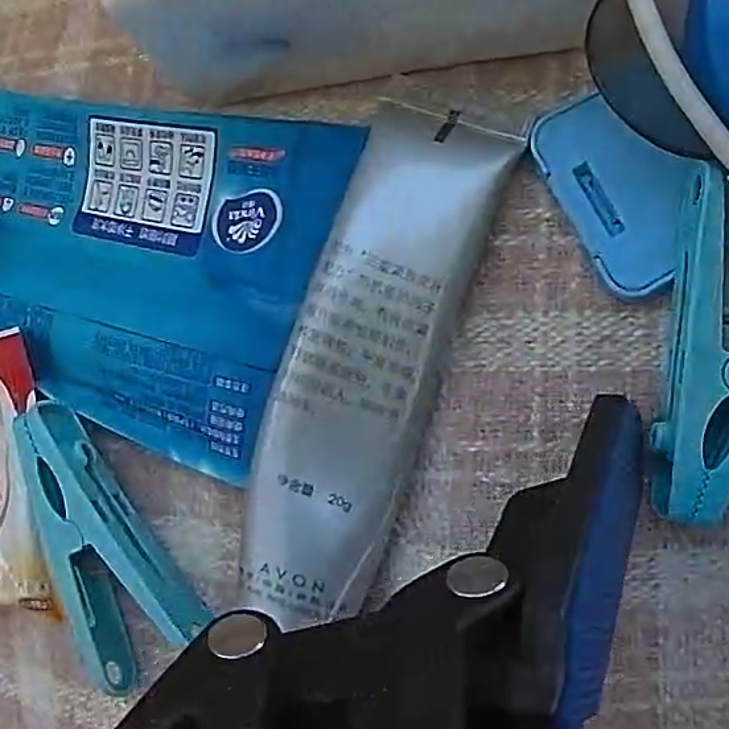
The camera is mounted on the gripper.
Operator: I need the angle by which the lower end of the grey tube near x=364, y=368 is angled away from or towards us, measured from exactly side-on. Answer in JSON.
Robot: {"direction": "away", "degrees": 5}
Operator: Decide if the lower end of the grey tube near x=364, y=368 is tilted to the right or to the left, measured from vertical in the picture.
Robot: Left.
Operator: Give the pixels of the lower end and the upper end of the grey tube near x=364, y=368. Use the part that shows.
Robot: x=290, y=630 and x=462, y=111
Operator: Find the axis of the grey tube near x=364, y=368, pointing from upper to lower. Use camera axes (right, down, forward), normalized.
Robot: [-0.34, 0.94, 0.07]
